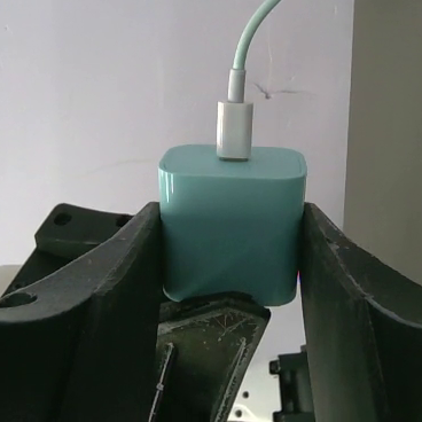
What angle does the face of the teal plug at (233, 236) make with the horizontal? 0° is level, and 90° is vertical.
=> 80°
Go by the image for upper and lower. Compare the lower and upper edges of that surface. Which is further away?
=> the lower edge
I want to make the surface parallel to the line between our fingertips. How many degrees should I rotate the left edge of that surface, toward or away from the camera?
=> turn it 2° toward the camera
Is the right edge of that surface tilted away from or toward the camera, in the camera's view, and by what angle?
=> 3° toward the camera
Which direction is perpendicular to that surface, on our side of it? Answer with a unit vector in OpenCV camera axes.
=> (-0.10, 0.37, -0.92)
